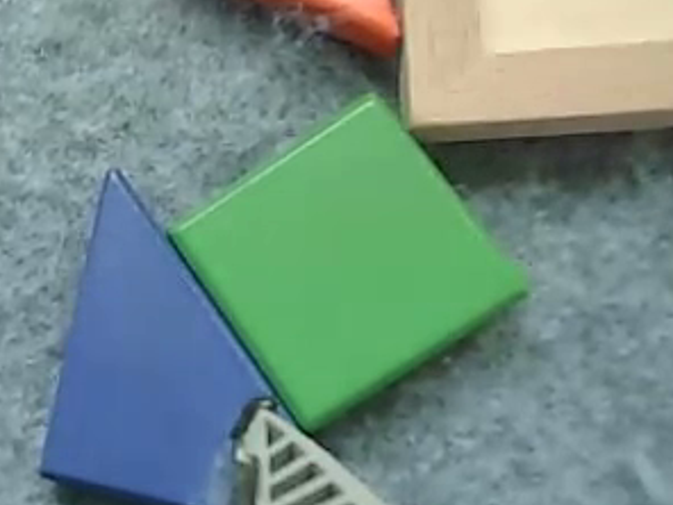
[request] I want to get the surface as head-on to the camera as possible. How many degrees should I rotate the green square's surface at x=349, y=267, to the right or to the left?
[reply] turn it left by 6°
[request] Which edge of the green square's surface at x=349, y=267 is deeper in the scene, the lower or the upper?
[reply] upper
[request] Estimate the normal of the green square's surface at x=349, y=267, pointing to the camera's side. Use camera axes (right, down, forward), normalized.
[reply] [0.09, -0.21, -0.97]
